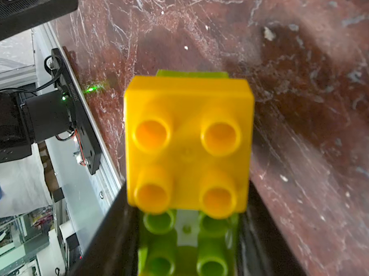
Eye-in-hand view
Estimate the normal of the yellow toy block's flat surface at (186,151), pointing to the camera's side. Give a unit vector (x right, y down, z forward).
(-0.05, 0.42, -0.91)

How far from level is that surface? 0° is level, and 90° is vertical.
51 deg

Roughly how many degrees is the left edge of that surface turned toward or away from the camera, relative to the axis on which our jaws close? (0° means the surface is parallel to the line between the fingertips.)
2 deg away

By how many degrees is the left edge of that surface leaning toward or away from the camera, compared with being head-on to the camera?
3 deg away

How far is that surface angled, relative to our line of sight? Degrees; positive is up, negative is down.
-27

